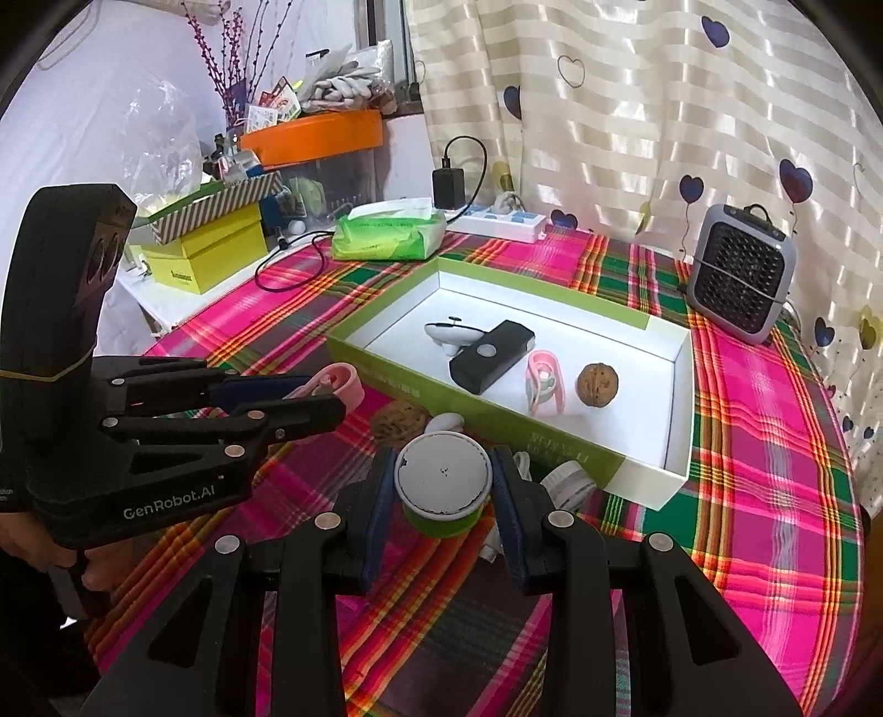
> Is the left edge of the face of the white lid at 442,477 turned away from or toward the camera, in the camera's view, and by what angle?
3° away
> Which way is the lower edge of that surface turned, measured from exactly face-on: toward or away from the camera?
toward
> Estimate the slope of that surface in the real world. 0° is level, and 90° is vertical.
9°
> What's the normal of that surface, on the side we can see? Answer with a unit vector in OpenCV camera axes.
[-0.05, -0.66, -0.75]
